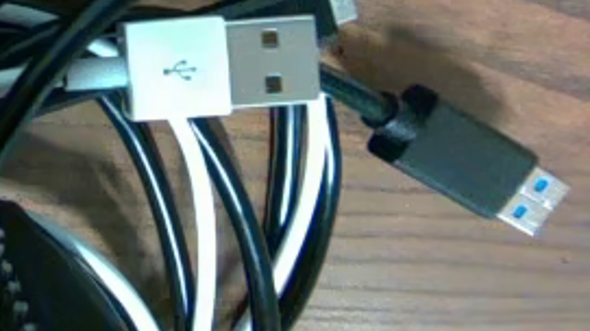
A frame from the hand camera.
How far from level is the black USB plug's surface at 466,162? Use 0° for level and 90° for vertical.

6 degrees.

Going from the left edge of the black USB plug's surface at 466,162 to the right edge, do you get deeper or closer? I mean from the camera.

Deeper.

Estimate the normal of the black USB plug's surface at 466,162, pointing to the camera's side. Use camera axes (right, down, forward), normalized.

x=0.55, y=0.37, z=-0.75

